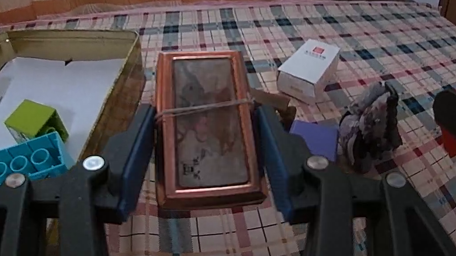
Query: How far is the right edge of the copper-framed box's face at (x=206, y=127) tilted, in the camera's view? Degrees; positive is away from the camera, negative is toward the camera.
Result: 3
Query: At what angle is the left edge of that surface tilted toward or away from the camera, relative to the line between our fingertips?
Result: 2° toward the camera
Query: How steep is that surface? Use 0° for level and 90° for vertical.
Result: 22°
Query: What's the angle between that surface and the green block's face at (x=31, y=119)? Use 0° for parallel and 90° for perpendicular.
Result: 20°
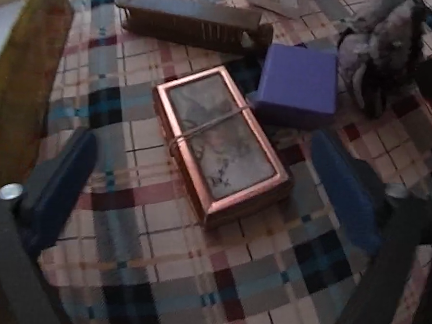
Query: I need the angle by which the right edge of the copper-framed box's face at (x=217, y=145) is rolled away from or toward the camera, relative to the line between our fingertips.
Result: 4° toward the camera
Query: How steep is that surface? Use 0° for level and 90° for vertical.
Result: 3°
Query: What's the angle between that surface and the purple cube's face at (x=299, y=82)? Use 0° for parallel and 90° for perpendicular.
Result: 4°
